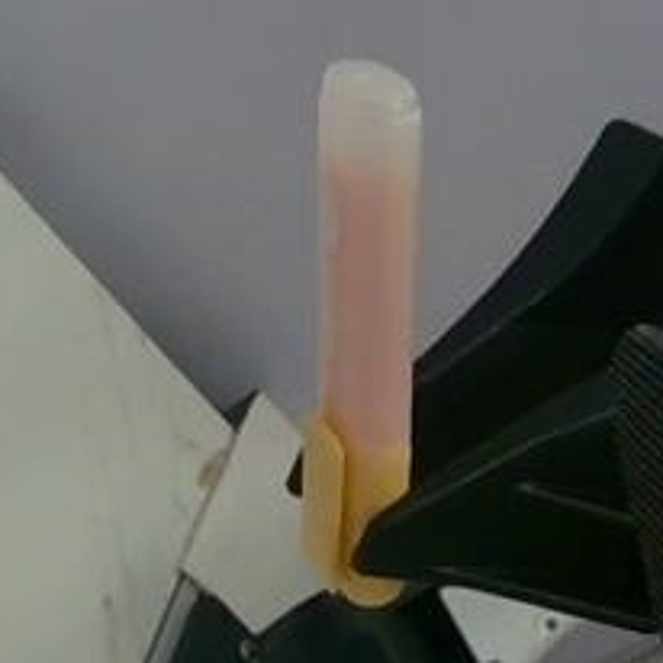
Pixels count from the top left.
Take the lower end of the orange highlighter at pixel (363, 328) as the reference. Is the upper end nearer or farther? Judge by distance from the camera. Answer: nearer
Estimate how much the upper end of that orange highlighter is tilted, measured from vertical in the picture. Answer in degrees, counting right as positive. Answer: 4
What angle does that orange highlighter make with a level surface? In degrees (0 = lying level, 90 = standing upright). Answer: 44 deg
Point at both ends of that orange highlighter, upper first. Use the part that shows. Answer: (381, 63) and (344, 602)
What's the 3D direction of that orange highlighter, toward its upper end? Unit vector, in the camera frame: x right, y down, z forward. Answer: [0.05, -0.85, -0.52]
